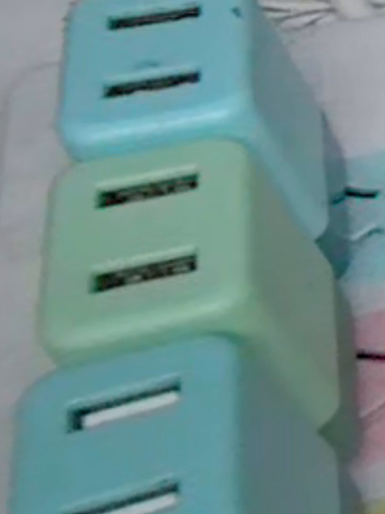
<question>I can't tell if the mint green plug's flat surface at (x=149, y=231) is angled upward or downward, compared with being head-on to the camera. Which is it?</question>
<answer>up</answer>
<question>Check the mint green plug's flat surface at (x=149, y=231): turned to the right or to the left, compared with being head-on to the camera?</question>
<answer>left</answer>
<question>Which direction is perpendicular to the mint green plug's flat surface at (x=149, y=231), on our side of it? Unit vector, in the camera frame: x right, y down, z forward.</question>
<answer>x=-0.36, y=-0.66, z=-0.66</answer>
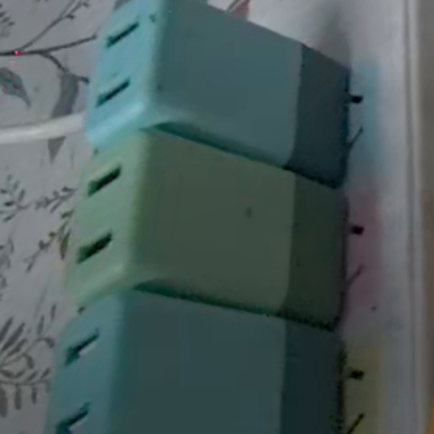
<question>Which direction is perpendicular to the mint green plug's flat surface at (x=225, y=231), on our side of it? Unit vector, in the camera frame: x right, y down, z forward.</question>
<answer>x=0.50, y=-0.44, z=-0.74</answer>
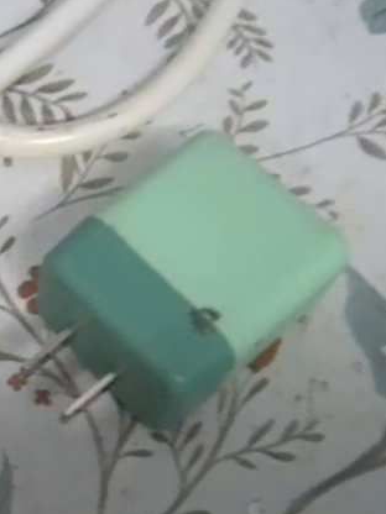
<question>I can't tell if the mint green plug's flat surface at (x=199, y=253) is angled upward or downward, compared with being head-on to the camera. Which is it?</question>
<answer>up</answer>
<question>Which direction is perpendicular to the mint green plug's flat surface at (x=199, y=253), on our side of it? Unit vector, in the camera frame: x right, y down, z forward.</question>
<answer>x=0.20, y=-0.47, z=-0.86</answer>
